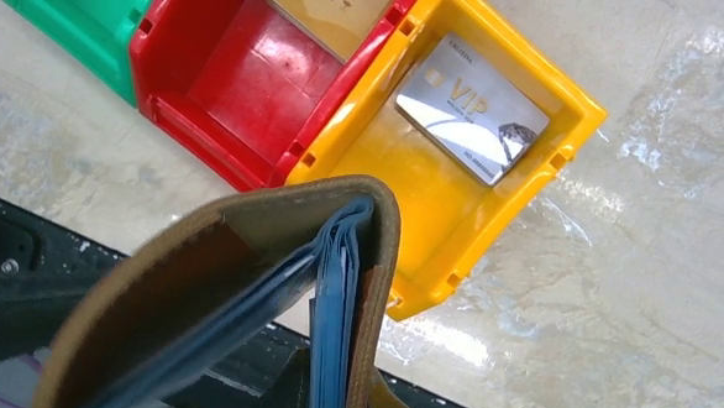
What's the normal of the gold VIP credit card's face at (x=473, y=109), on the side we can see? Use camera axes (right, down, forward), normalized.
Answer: x=-0.10, y=0.09, z=-0.99
